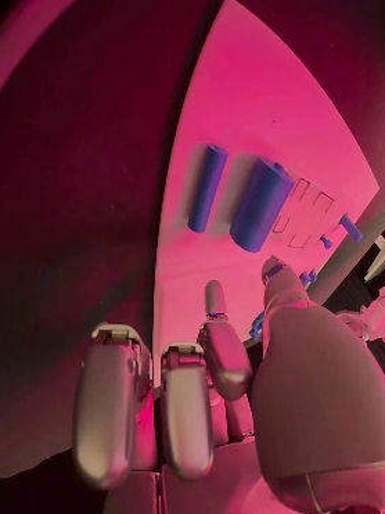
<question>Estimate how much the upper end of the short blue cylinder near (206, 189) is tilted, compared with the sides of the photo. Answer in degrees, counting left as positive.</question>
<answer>-16</answer>
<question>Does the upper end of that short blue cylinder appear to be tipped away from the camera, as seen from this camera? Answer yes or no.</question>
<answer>no</answer>
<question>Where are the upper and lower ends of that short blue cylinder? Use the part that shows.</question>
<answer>(219, 147) and (195, 231)</answer>
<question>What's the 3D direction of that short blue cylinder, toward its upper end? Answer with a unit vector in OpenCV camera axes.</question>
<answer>(0.21, -0.76, -0.61)</answer>
